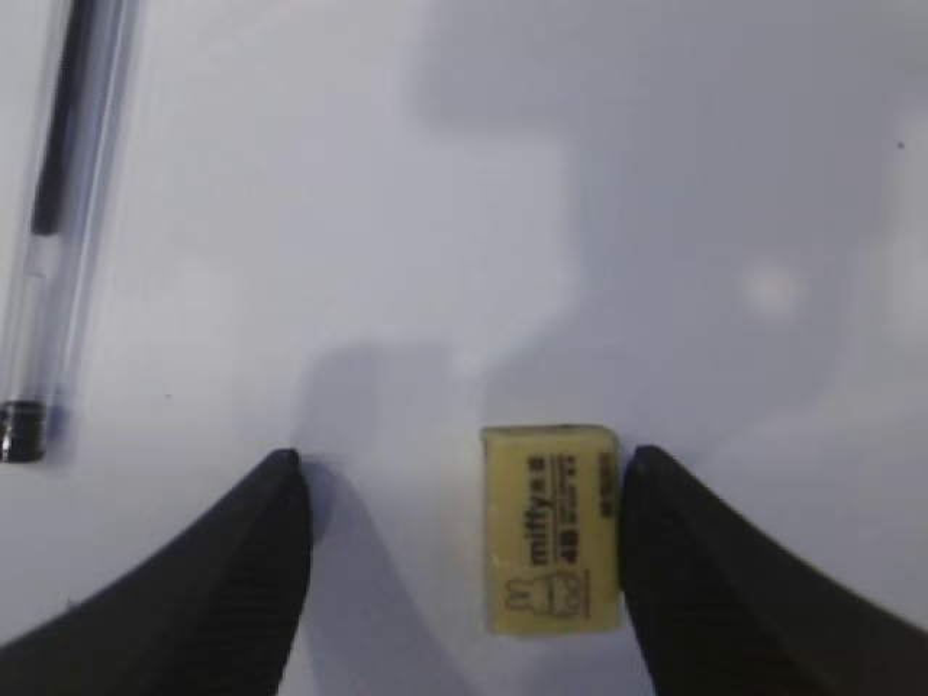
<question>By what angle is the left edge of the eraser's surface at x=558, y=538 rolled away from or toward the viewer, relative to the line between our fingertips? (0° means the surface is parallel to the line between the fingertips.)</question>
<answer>Away by 1 degree</answer>
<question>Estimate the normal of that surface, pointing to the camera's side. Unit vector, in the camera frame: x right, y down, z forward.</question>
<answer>(0.00, 0.06, -1.00)</answer>
